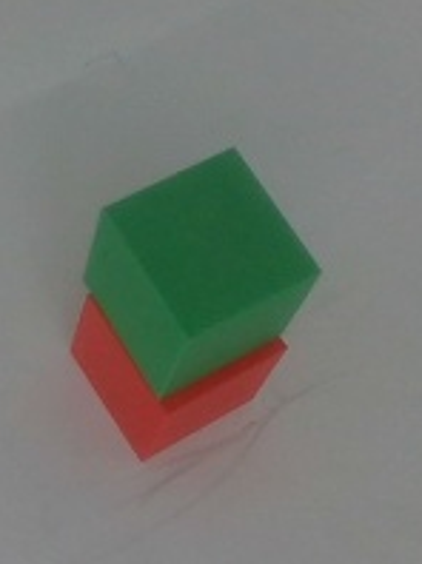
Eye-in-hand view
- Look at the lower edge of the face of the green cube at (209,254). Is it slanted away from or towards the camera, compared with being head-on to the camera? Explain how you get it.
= Normal (right, down, forward): x=0.22, y=-0.38, z=-0.90
Result: towards
